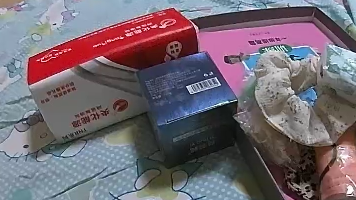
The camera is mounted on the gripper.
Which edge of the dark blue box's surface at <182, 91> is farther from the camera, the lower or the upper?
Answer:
Upper.
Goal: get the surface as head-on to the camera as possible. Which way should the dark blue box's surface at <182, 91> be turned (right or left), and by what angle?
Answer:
Turn it right by 5 deg.
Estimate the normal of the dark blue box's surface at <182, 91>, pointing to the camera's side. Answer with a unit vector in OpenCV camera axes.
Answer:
(-0.07, -0.66, -0.75)
